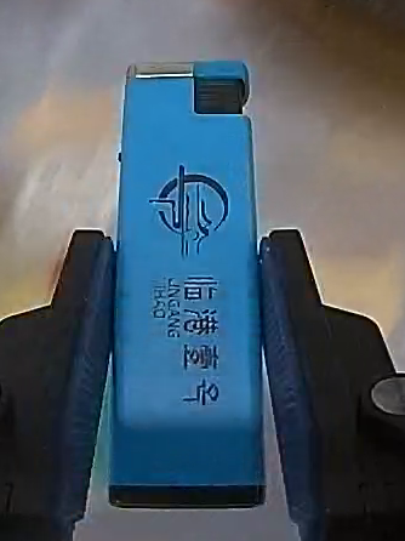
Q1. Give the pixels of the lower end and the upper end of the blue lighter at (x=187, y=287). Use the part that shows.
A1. (x=192, y=510) and (x=181, y=61)

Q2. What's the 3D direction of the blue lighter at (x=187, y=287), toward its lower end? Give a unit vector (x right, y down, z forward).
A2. (0.03, 0.92, -0.40)

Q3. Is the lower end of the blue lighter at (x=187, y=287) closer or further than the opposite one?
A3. Closer

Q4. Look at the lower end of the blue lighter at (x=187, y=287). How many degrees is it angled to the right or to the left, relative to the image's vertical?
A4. Right by 1°

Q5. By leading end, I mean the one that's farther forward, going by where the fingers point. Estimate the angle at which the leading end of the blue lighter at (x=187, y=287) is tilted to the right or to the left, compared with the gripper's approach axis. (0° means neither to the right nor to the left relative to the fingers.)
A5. Left by 1°

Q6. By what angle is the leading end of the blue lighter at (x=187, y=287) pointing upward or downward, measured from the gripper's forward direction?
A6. Up by 35°

